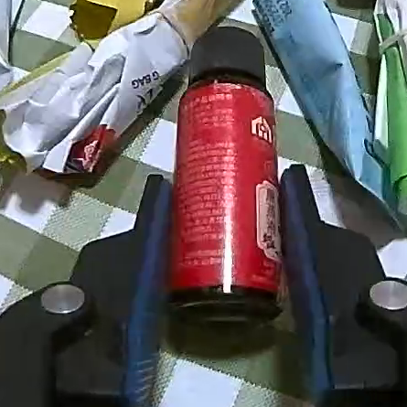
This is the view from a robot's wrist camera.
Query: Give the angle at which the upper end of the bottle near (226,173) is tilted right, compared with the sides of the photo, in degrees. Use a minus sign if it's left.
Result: 0
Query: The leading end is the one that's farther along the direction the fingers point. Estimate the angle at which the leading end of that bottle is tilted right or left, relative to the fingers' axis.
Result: 0 degrees
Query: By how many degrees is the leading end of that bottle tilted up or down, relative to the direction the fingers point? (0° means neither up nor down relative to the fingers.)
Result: up by 33 degrees
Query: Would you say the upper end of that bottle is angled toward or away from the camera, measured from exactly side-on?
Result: away from the camera
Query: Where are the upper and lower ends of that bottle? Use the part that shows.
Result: (227,26) and (226,320)
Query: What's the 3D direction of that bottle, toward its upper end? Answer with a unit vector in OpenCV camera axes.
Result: x=0.03, y=-0.89, z=0.46
